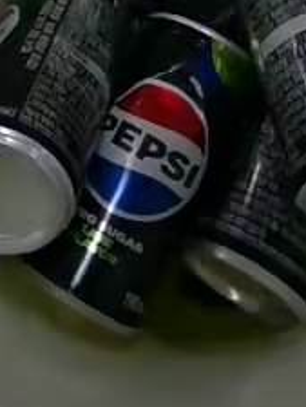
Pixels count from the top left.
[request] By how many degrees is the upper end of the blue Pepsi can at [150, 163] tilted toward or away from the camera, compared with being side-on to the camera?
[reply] 7 degrees away
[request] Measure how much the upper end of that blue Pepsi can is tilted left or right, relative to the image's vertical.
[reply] 22 degrees right
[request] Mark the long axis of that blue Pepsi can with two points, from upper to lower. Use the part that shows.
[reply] [203, 27] and [88, 319]
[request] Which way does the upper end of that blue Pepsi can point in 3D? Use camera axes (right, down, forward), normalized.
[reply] x=0.38, y=-0.92, z=0.08
